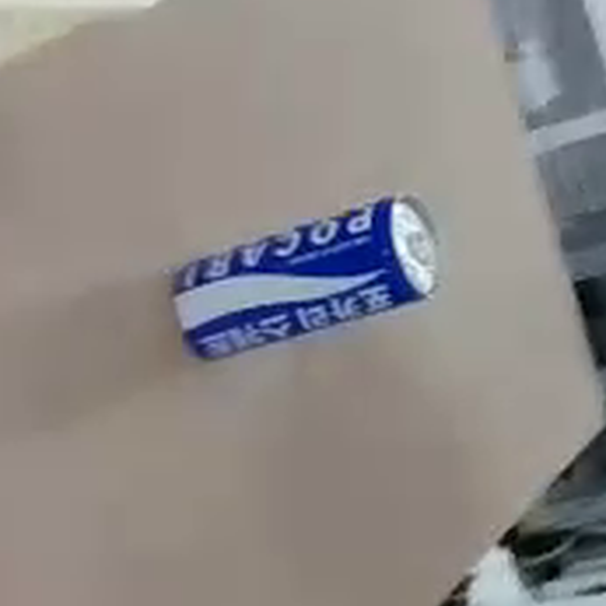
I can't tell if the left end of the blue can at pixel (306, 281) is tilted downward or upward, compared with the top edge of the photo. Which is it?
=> Downward.
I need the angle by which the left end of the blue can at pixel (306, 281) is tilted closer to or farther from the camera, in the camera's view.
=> Farther from the camera by 30 deg.
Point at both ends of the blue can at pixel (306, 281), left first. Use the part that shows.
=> (178, 319) and (435, 243)
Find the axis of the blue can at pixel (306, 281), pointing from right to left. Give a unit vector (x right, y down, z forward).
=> [-0.83, 0.24, 0.51]
